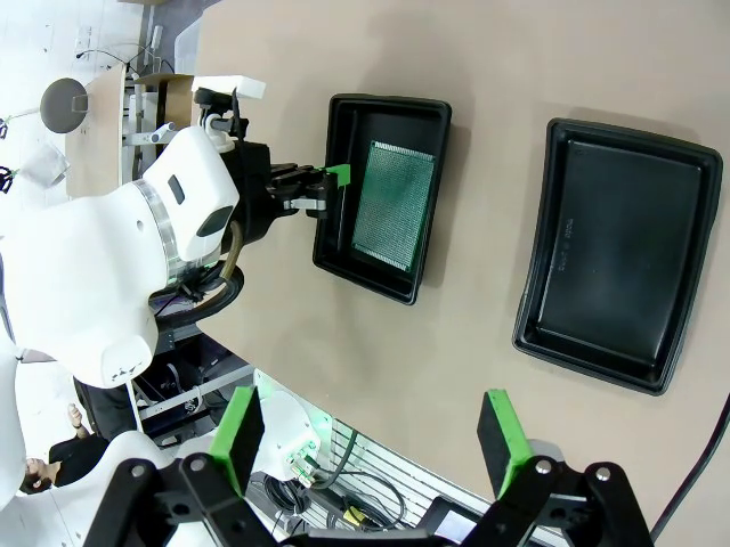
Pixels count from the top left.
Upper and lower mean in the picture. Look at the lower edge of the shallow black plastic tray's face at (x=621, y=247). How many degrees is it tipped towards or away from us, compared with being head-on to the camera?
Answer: 7° away
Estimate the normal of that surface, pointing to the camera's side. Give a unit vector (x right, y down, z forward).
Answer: (-0.62, 0.18, -0.77)
